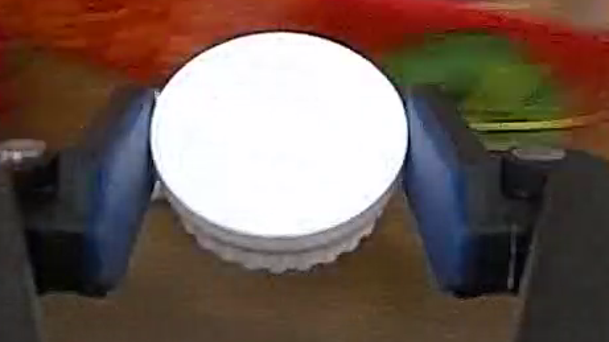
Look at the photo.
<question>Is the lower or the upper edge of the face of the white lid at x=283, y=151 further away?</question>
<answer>The upper edge</answer>
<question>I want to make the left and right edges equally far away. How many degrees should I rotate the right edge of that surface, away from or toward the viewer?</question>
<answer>Turn it away from the viewer by 3°</answer>
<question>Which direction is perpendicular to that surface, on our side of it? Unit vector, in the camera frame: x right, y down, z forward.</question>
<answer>[-0.03, -0.53, -0.85]</answer>
